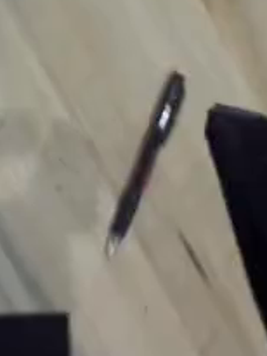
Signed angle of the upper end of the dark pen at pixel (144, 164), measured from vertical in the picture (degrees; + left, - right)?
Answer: -22
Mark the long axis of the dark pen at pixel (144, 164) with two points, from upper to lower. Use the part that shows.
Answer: (180, 73) and (107, 256)
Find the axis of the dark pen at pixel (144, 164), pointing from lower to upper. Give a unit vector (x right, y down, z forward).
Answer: x=0.38, y=-0.93, z=-0.01
